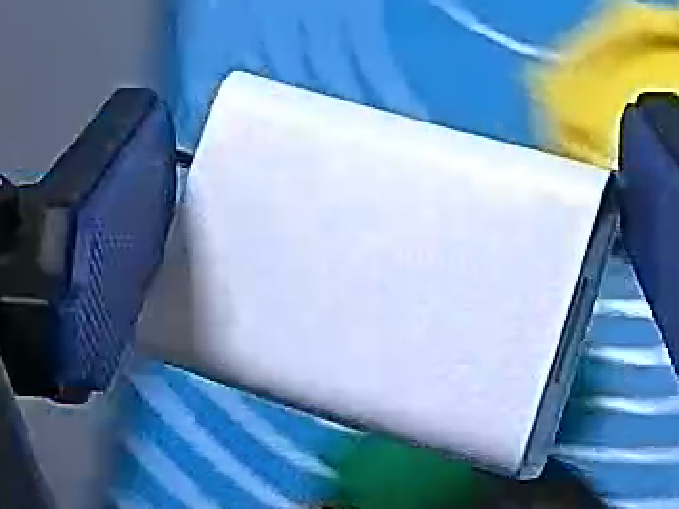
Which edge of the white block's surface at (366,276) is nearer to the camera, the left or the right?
right

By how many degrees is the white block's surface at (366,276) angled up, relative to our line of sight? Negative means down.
-1

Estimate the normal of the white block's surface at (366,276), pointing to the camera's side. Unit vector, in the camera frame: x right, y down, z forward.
[-0.23, 0.00, -0.97]

